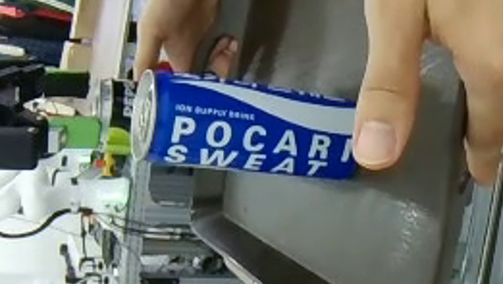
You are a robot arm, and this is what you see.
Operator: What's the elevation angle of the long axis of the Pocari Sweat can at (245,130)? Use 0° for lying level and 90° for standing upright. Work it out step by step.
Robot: Ends: right (359,147); left (131,115)
Axis, left to right (right, down, forward): x=0.90, y=0.12, z=0.42
Up: x=-0.92, y=-0.10, z=-0.38
Result: 87°
